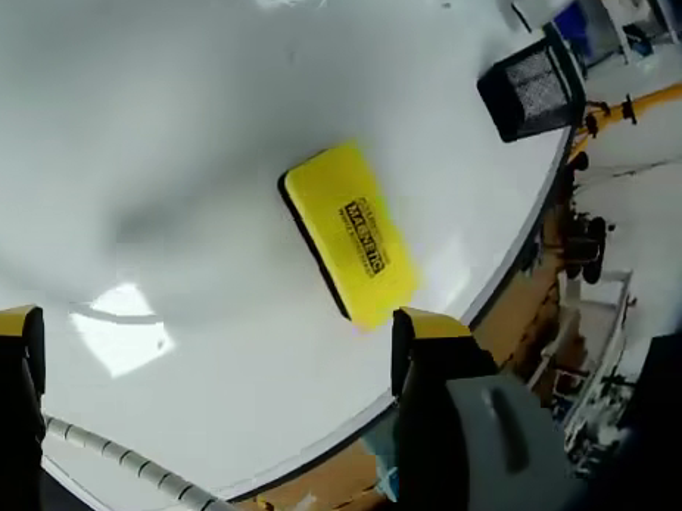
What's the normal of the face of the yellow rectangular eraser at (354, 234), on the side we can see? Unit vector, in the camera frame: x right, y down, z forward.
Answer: [0.44, 0.12, -0.89]
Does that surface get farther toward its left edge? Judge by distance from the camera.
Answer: no
